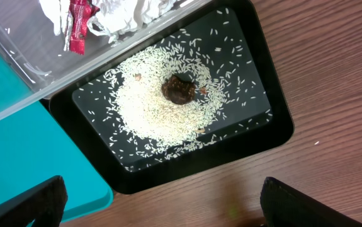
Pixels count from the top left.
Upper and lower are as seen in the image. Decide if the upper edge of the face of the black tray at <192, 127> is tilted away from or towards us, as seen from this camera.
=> towards
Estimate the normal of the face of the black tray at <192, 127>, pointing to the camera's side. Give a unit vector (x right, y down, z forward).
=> (-0.04, 0.45, -0.89)
